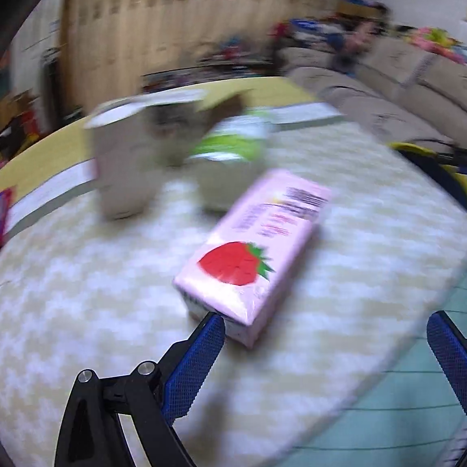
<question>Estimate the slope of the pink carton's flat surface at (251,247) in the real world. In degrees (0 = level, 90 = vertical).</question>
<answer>3 degrees.</answer>
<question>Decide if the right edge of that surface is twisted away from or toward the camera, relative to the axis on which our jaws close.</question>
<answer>Away.</answer>
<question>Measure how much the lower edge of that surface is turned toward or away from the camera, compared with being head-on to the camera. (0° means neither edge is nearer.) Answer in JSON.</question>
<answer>{"direction": "toward", "degrees": 39}</answer>
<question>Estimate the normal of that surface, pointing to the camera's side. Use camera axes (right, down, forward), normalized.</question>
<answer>[-0.05, -0.67, -0.74]</answer>
